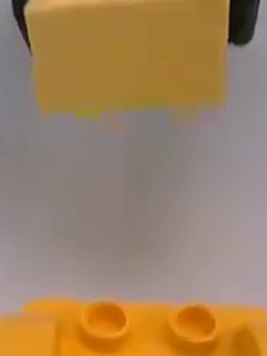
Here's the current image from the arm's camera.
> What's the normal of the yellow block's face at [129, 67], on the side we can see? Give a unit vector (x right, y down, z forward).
[-0.05, 0.55, -0.83]
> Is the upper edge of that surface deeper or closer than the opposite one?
Closer.
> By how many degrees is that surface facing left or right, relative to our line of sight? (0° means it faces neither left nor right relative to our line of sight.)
4° left.
